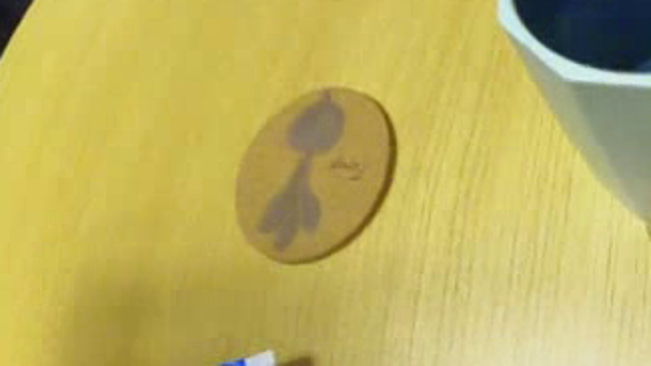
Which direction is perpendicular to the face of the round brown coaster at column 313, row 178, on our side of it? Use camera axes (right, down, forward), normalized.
[-0.56, -0.36, -0.75]
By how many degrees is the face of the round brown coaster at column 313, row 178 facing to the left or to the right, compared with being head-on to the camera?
left by 38 degrees
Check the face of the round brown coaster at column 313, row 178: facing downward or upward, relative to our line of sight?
up
